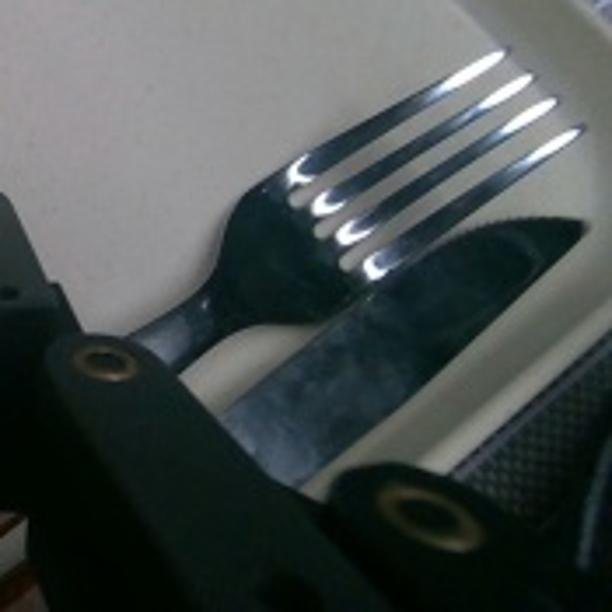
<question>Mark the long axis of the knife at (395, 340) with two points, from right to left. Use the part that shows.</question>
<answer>(553, 203) and (258, 459)</answer>
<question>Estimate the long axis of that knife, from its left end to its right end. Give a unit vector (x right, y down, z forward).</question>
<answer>[0.55, -0.49, 0.68]</answer>
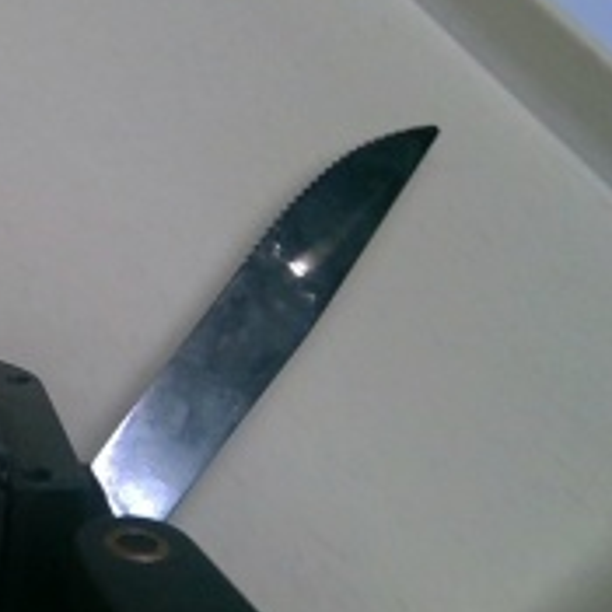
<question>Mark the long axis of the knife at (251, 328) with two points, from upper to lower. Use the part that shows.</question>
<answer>(410, 116) and (116, 508)</answer>
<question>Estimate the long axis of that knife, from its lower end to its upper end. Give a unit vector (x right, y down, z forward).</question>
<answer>[0.39, -0.62, 0.68]</answer>
